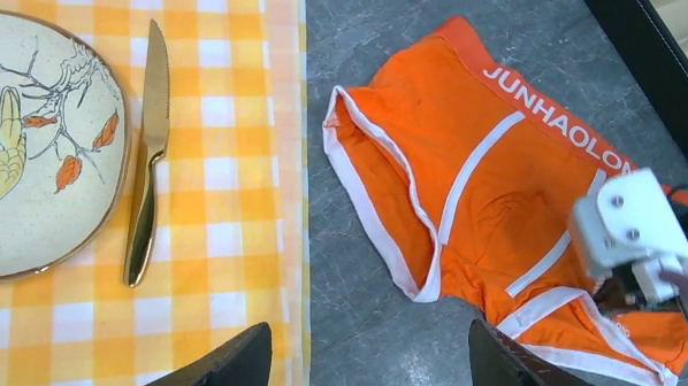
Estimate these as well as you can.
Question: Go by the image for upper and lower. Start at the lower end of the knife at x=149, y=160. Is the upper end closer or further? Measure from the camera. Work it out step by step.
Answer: Ends: upper x=164, y=23; lower x=135, y=287
Axis, lower to upper (right, down, forward): [0.01, -0.92, 0.39]
Result: Further.

